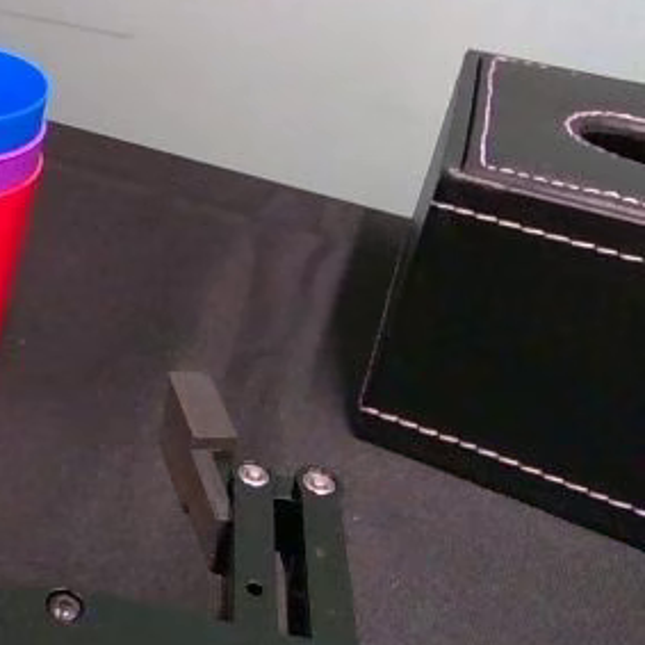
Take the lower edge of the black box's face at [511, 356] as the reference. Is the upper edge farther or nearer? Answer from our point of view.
nearer
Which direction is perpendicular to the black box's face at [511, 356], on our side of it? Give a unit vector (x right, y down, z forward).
x=-0.18, y=0.52, z=-0.84
